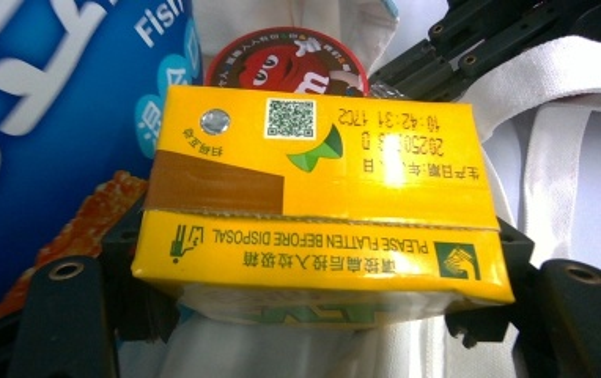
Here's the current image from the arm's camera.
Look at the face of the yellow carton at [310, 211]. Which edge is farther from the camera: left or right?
Right.
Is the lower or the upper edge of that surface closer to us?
Lower.
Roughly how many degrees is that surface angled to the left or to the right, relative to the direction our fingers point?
Right by 1 degree.
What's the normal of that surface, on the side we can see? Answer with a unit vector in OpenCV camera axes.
x=0.10, y=-0.37, z=-0.92
